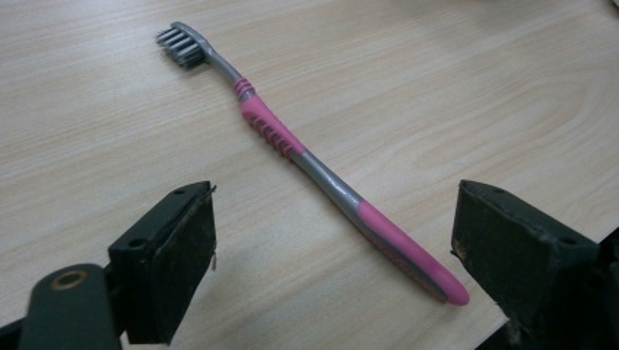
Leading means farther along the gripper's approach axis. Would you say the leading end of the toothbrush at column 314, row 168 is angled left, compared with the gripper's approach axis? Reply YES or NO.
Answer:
YES
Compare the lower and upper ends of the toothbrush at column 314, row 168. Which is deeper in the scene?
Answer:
the upper end
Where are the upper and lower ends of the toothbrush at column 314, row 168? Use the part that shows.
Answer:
column 171, row 21 and column 455, row 313
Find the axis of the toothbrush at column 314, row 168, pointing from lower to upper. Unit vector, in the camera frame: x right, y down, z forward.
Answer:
[-0.66, -0.69, 0.30]
